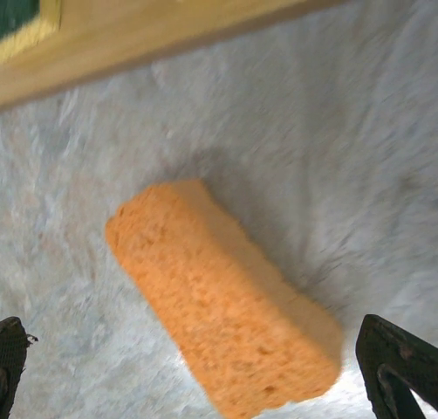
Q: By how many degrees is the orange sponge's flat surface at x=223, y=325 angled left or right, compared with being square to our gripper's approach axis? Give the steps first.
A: Normal (right, down, forward): x=-0.42, y=0.03, z=-0.91
Fingers: x=-0.08, y=-0.44, z=0.90
Result: left by 32 degrees
